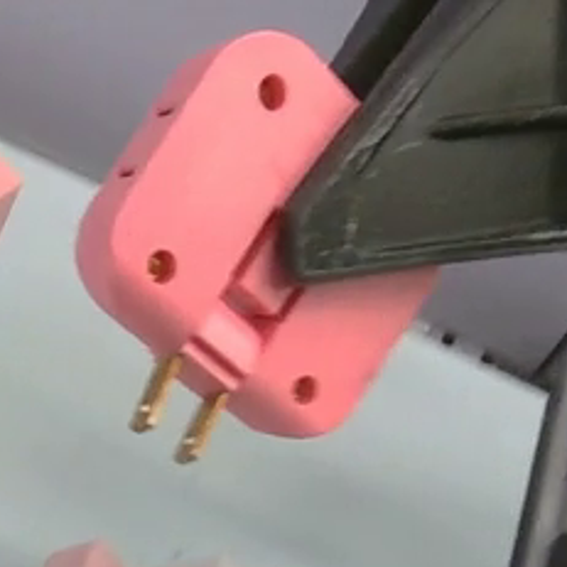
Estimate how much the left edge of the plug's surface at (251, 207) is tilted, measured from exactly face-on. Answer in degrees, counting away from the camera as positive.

-30

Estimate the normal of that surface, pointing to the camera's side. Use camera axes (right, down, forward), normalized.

x=0.52, y=0.01, z=-0.85

